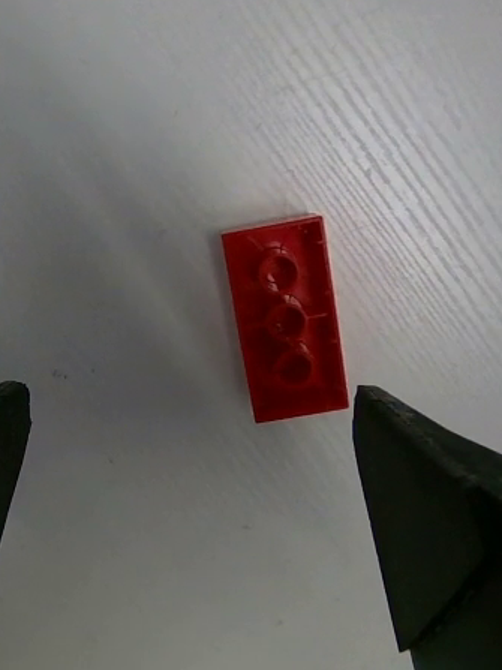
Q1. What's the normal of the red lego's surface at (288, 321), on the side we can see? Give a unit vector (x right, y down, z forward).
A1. x=0.03, y=0.27, z=-0.96

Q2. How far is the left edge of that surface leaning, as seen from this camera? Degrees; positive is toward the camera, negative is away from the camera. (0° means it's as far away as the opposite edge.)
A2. 5

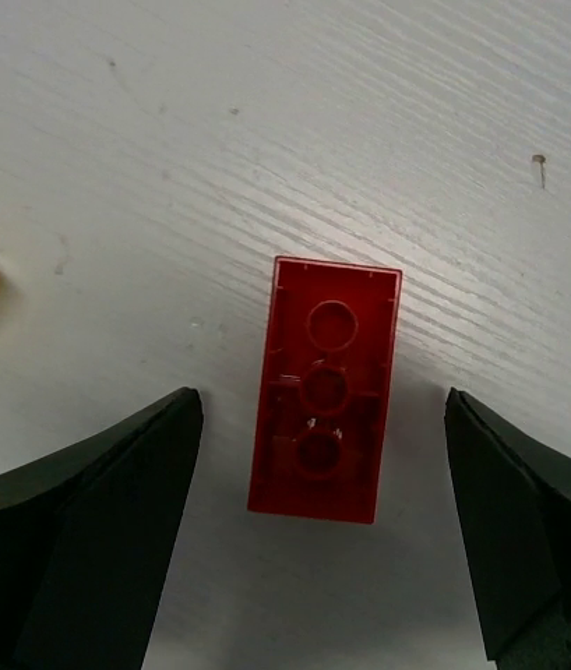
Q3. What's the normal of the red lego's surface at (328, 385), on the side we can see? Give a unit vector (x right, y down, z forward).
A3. x=-0.12, y=0.04, z=-0.99

